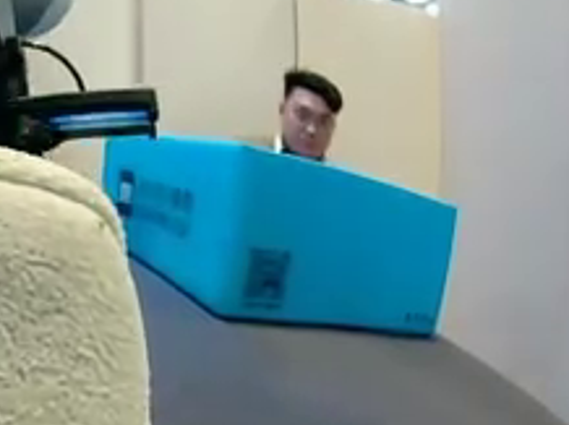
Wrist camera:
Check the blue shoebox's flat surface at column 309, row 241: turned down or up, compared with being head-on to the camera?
Down
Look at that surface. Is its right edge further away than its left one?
Yep
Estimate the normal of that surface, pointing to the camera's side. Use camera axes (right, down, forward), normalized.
(0.57, 0.16, -0.80)
